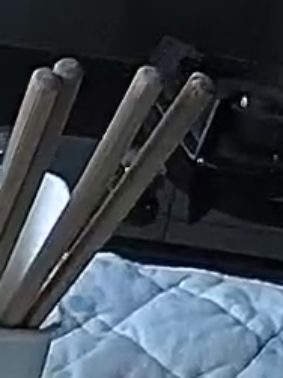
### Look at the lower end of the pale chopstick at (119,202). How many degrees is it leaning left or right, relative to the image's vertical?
36 deg left

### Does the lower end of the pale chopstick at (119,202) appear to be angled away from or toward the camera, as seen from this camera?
away

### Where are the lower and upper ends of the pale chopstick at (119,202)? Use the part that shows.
(26,324) and (207,77)

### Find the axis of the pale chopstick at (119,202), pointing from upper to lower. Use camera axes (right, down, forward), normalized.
(-0.44, 0.56, 0.70)

